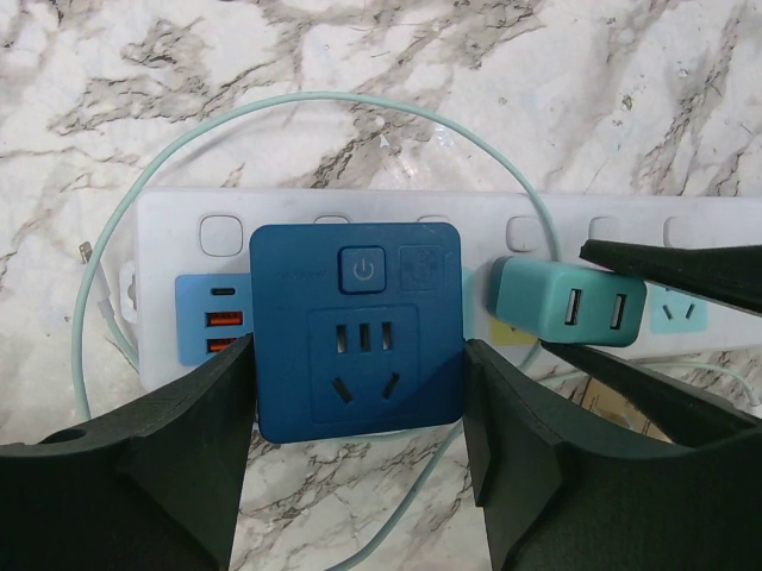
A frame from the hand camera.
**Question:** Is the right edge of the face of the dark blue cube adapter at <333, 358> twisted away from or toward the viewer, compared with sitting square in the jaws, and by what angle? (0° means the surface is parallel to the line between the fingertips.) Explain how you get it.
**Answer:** Normal (right, down, forward): x=0.21, y=0.02, z=-0.98
Line between the fingertips: x=1.00, y=0.00, z=-0.01
Result: 13 degrees away from the viewer

